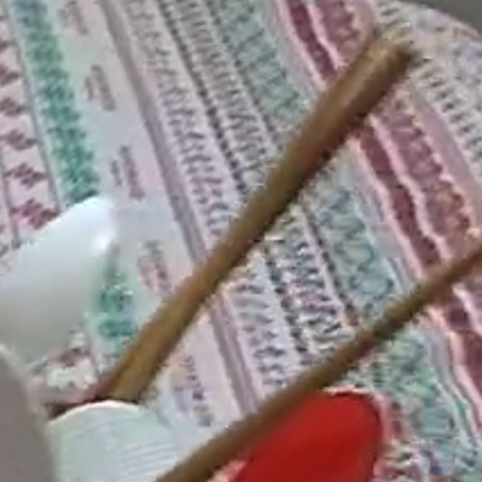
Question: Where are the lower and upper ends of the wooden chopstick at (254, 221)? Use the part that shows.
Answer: (105, 402) and (399, 38)

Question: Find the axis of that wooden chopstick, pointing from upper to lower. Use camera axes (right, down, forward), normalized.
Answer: x=-0.64, y=0.77, z=0.01

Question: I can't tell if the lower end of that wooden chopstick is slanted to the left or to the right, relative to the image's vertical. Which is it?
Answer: to the left

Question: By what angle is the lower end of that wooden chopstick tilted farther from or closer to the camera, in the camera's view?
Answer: 0°

